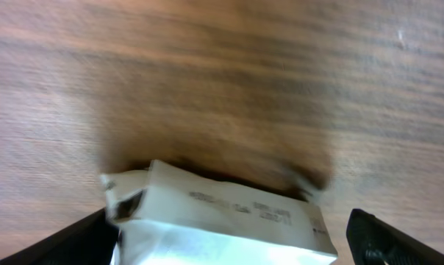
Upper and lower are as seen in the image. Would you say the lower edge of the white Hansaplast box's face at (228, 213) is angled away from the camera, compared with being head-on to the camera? no
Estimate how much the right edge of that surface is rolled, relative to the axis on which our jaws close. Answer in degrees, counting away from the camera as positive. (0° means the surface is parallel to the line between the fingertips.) 25
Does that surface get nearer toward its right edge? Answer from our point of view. no
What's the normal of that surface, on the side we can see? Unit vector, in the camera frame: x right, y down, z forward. x=0.40, y=-0.70, z=-0.59
